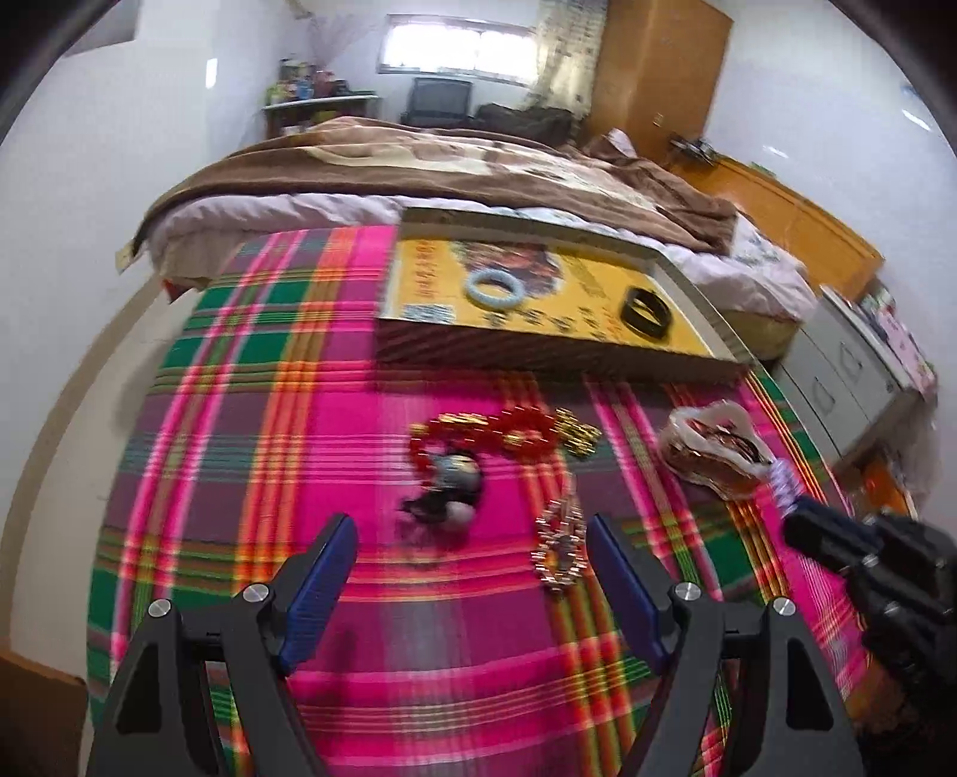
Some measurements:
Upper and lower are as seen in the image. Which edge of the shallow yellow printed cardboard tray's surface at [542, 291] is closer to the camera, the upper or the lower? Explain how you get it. Normal (right, down, forward): [0.16, -0.70, -0.70]
Result: lower
